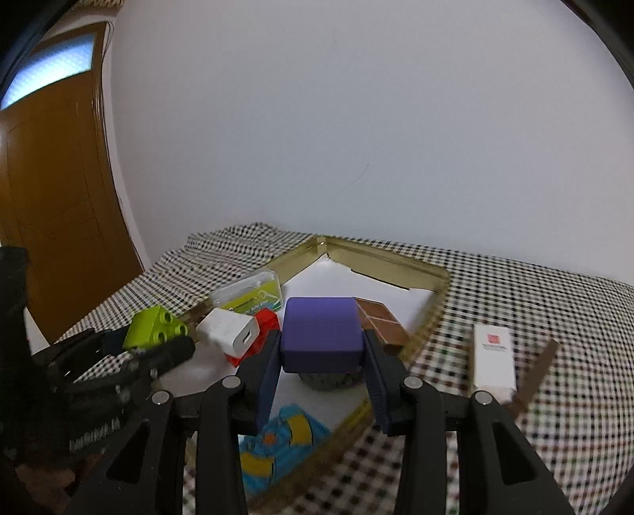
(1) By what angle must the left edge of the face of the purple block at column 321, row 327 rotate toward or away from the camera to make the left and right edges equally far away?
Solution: 0 deg
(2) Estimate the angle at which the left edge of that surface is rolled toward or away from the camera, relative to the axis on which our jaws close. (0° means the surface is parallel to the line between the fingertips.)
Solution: away from the camera by 1 deg
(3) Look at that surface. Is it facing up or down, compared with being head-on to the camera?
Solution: up
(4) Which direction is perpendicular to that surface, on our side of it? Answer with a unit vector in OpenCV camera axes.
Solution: (-0.01, -0.83, -0.56)
